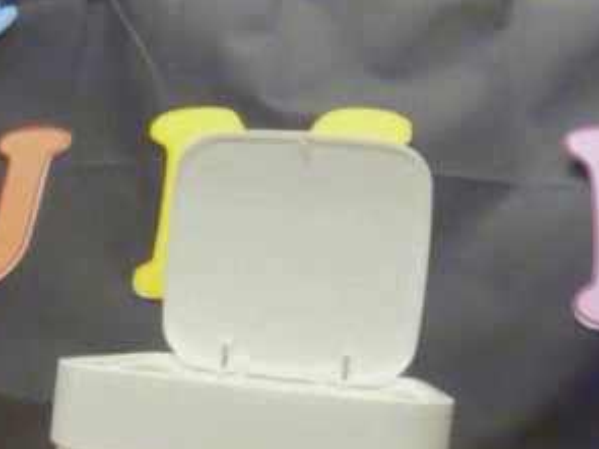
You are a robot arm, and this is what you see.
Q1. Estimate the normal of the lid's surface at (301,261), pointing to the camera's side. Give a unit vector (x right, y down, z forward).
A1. (-0.09, -0.10, -0.99)

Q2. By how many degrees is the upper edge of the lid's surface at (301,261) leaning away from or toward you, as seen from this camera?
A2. 2 degrees away from me

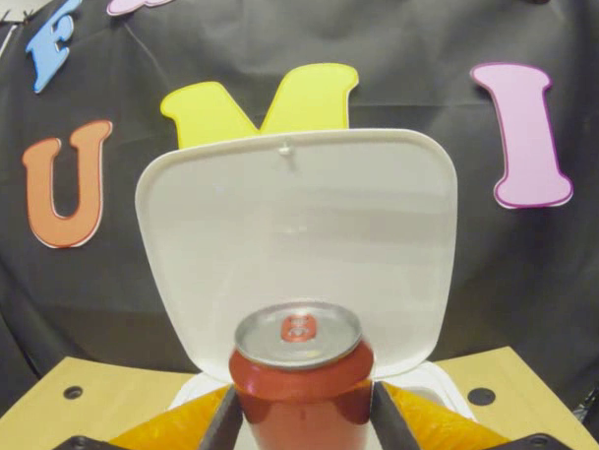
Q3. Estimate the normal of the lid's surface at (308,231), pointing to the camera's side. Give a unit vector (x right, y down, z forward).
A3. (-0.01, 0.30, -0.95)

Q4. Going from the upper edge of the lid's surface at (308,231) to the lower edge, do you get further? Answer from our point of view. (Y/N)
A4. Y

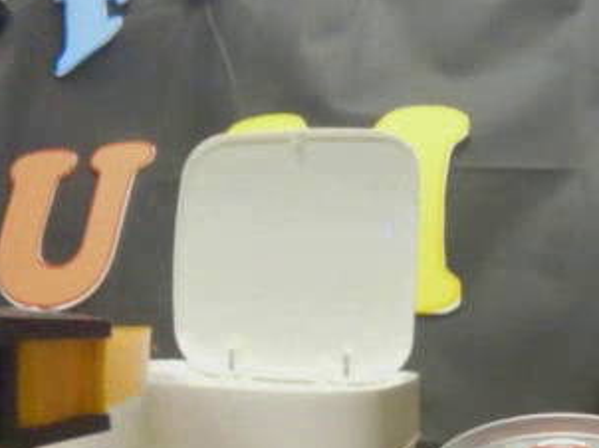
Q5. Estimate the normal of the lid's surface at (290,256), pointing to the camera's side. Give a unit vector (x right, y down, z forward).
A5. (-0.31, -0.11, -0.94)

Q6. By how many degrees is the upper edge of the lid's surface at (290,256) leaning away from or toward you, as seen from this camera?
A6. 3 degrees away from me

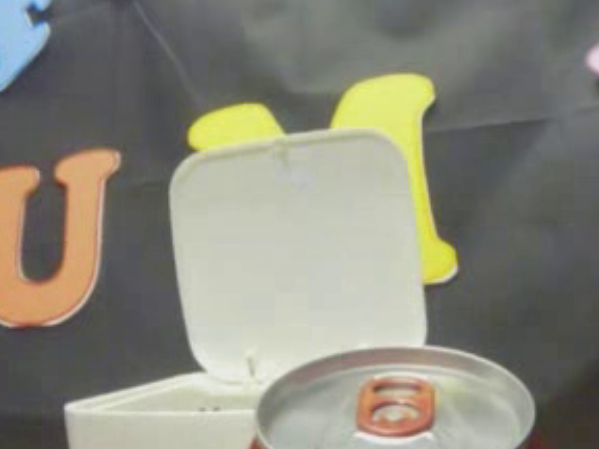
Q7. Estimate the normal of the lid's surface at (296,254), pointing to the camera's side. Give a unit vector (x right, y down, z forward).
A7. (-0.28, 0.01, -0.96)

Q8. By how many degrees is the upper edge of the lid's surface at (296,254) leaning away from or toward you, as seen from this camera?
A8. 4 degrees toward me

